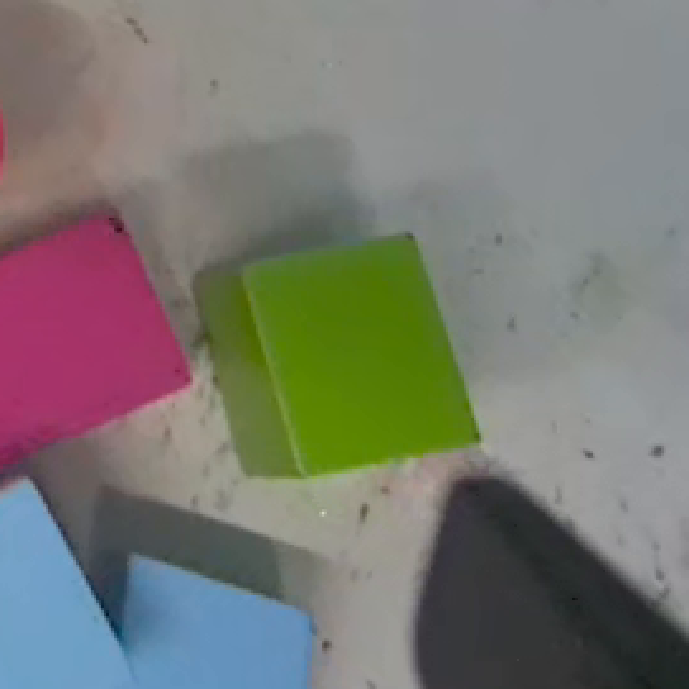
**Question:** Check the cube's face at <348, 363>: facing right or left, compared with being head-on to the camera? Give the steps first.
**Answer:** Normal (right, down, forward): x=0.35, y=-0.11, z=-0.93
Result: Right.

